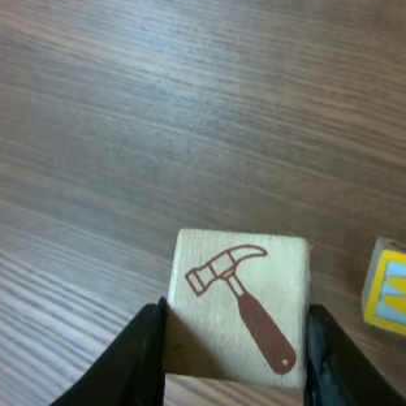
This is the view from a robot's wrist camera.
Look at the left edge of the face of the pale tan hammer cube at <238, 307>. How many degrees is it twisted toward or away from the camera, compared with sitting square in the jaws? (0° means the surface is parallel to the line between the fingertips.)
5° away from the camera.
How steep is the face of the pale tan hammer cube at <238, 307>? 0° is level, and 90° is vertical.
25°.
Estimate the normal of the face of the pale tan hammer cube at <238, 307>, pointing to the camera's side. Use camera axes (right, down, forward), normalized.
x=-0.16, y=-0.32, z=-0.94
